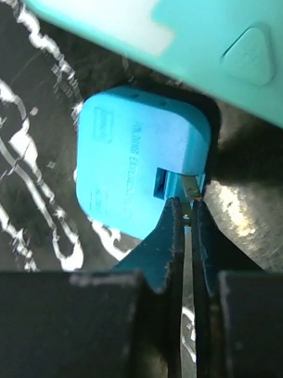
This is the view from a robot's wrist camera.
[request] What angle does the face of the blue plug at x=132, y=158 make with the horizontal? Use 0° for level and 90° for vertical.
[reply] 1°
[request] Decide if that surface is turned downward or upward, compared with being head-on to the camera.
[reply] Downward
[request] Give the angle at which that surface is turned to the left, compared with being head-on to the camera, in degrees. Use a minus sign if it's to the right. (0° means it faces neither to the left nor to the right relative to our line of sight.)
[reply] 29
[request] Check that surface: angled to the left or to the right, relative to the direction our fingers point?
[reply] To the left
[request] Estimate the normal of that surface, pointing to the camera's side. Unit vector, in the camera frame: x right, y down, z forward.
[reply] [-0.44, 0.41, -0.80]
